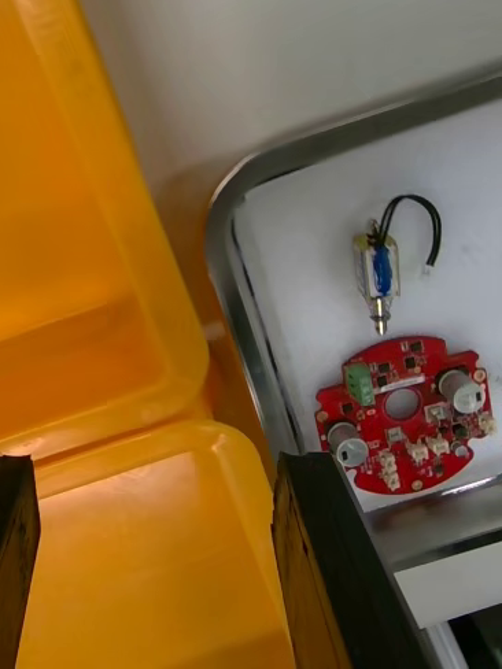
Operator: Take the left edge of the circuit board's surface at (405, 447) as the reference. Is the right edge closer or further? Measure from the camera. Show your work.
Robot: Normal (right, down, forward): [0.17, 0.37, -0.91]
Result: further
